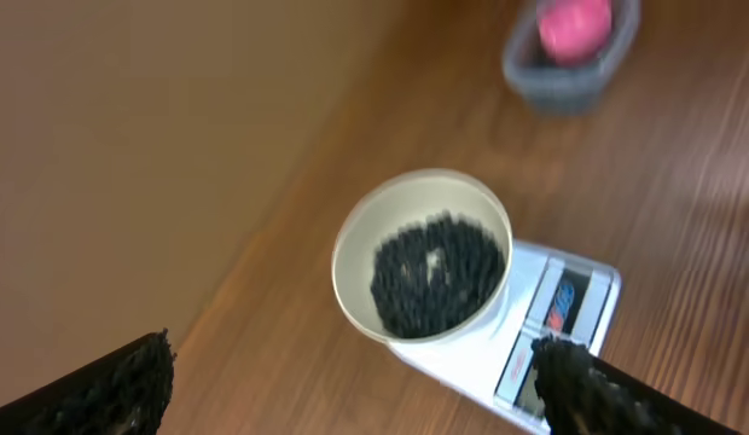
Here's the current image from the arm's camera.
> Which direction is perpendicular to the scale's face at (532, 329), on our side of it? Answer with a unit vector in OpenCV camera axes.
(-0.34, -0.47, -0.81)
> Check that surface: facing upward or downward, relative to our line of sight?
up
